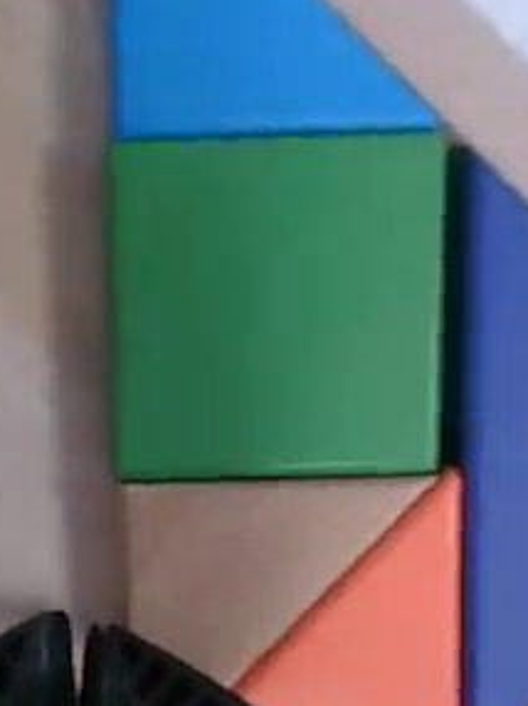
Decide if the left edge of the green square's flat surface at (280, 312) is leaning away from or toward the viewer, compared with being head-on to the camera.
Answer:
toward
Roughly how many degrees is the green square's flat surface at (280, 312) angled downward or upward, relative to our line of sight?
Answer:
up by 3 deg
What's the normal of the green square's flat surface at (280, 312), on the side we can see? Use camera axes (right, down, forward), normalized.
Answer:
[0.13, -0.01, -0.99]
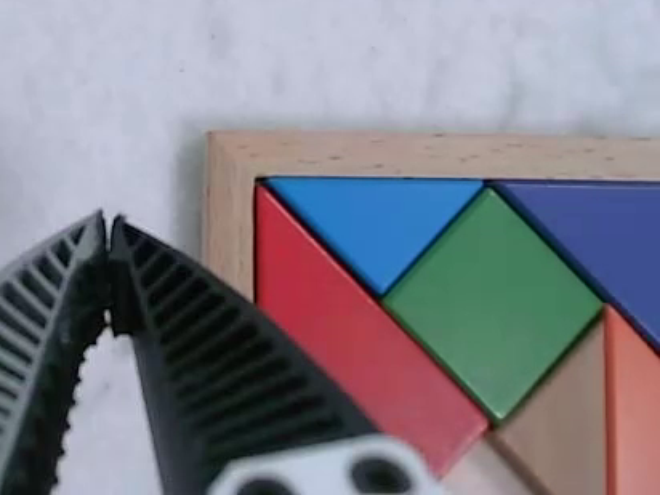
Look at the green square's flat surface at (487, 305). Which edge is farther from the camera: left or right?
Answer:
right
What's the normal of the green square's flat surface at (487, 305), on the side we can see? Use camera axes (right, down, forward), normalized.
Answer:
[0.30, 0.05, -0.95]
